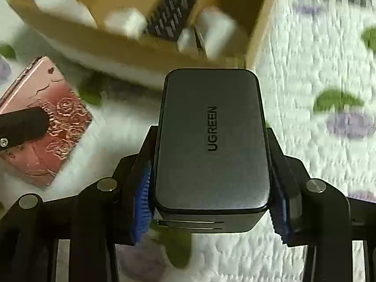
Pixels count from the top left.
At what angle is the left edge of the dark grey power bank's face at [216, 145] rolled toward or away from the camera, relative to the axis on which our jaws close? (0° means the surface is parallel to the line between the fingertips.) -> Away from the camera by 2 deg.
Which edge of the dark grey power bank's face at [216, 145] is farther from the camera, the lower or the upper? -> The upper edge.
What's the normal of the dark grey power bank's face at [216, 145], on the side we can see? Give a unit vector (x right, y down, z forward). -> [-0.09, -0.46, -0.88]
